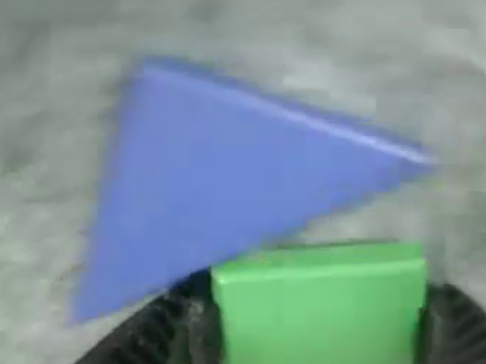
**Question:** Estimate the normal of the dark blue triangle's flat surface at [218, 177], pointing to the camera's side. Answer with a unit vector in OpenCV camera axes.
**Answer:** [-0.05, 0.41, -0.91]

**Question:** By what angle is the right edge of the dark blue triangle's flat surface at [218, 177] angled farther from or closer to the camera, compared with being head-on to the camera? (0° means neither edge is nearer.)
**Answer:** 5° closer

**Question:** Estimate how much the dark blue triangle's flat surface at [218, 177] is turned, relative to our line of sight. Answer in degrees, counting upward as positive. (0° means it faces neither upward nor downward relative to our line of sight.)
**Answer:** -24

